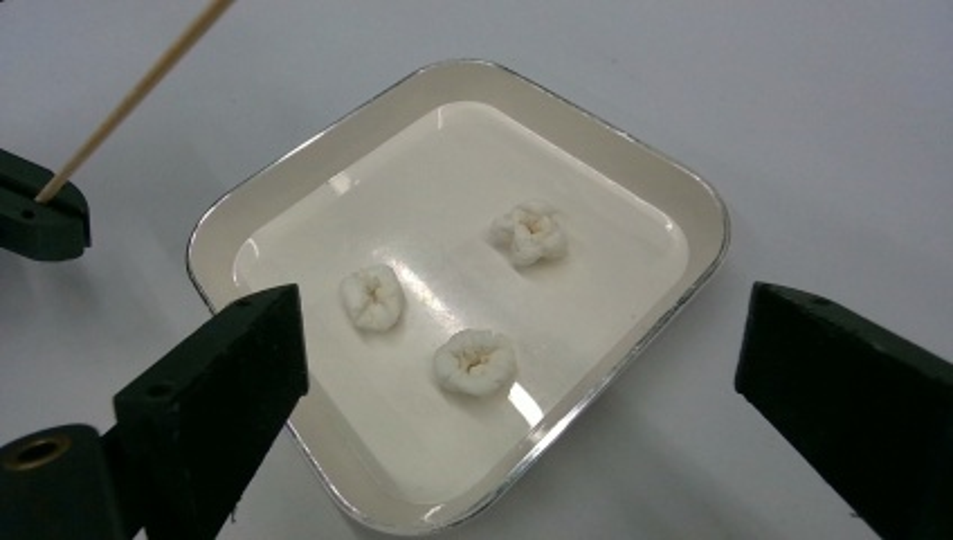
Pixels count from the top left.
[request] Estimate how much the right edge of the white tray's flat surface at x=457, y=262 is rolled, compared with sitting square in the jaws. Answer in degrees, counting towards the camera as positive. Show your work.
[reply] Normal (right, down, forward): x=-0.13, y=-0.55, z=-0.83
Line between the fingertips: x=1.00, y=0.01, z=0.01
Result: 8
